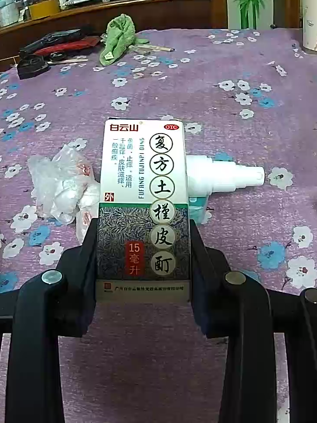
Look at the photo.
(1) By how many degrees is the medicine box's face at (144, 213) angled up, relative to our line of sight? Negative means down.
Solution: 14
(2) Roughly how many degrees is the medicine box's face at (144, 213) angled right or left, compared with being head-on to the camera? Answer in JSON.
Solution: {"direction": "right", "degrees": 2}
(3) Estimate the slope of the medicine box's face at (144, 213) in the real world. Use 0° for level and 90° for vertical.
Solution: 26 degrees
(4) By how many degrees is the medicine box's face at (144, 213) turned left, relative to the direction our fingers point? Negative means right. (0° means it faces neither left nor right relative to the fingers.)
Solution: -1
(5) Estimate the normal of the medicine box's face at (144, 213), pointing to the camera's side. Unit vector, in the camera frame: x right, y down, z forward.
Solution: x=0.08, y=-0.25, z=-0.96
